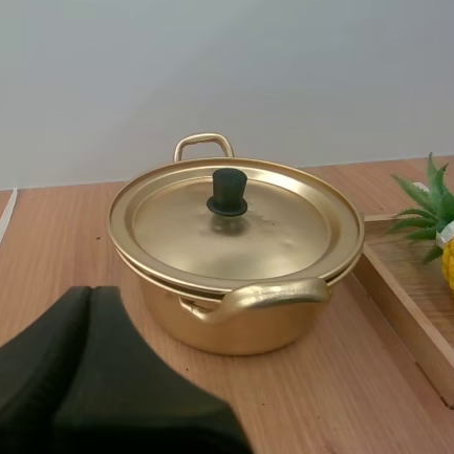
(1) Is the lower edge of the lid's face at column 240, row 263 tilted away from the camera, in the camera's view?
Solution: no
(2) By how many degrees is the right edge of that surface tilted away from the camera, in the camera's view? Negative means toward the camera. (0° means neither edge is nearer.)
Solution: 4
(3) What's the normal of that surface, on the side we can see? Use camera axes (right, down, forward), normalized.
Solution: [0.02, -0.84, -0.54]
